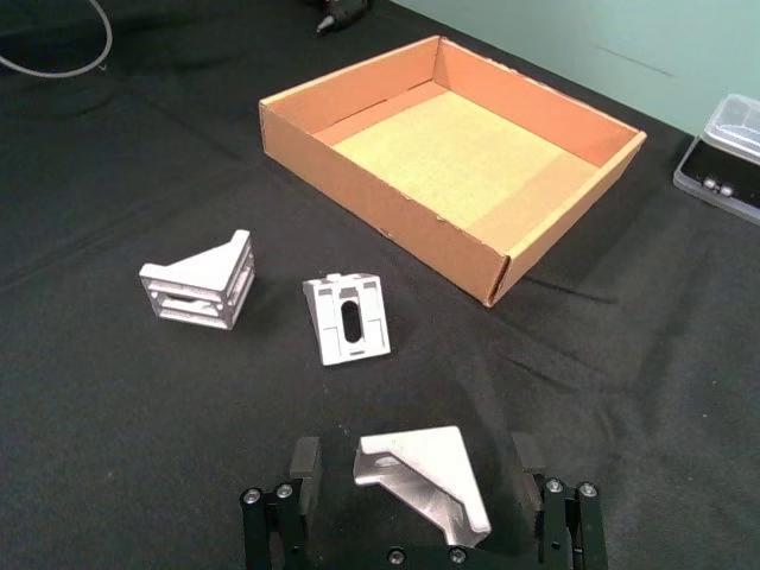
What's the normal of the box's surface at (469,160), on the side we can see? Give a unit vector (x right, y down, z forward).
[0.12, -0.65, -0.75]

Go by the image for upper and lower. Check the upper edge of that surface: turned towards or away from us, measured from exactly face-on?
away from us

